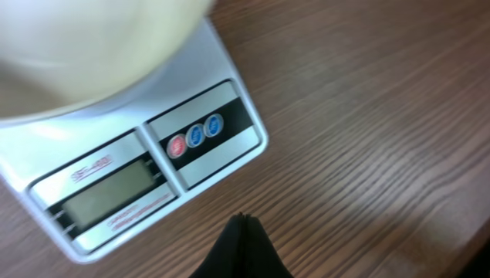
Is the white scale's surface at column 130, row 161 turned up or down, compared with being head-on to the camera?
down
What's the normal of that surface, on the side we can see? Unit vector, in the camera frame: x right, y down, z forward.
x=0.36, y=0.08, z=-0.93
